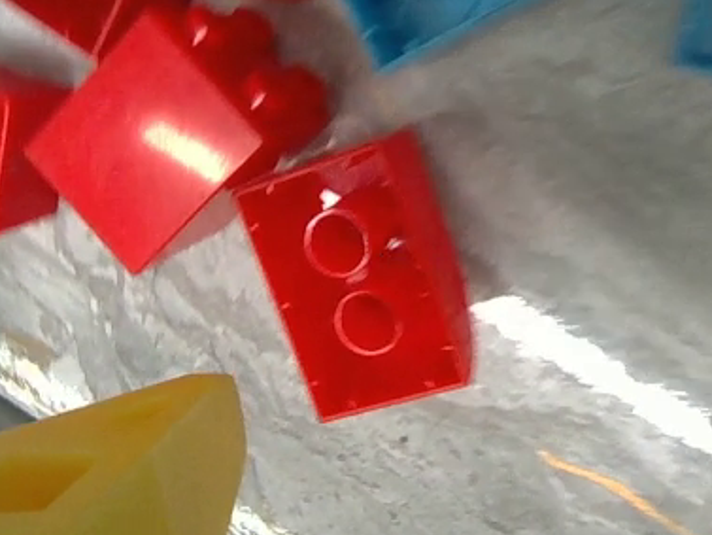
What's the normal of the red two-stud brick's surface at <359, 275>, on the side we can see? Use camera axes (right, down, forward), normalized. [-0.31, 0.27, -0.91]
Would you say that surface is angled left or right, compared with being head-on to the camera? Left
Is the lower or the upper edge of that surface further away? Lower
